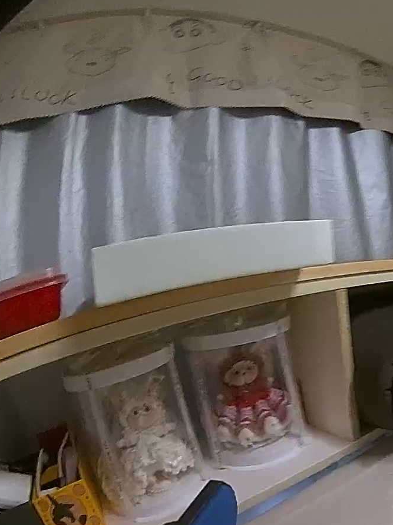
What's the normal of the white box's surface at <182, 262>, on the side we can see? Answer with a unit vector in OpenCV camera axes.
[0.26, 0.04, -0.97]
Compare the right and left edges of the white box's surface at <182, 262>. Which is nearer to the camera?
the left edge
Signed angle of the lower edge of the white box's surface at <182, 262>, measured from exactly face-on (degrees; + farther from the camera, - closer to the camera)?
2
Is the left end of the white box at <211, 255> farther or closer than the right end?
closer
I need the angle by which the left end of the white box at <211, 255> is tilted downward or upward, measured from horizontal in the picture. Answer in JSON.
{"direction": "down", "degrees": 10}
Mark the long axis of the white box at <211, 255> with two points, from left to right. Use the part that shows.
<93, 282> and <333, 240>
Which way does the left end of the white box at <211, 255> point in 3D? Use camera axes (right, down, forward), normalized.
[-0.96, 0.14, -0.26]
